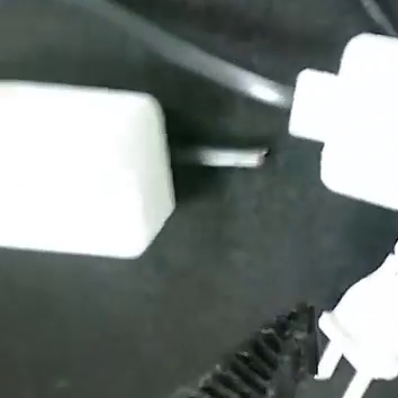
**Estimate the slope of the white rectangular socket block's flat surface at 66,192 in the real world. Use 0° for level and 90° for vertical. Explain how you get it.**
Normal (right, down, forward): [-0.27, 0.33, -0.91]
Up: [-0.28, 0.42, -0.86]
Result: 6 degrees

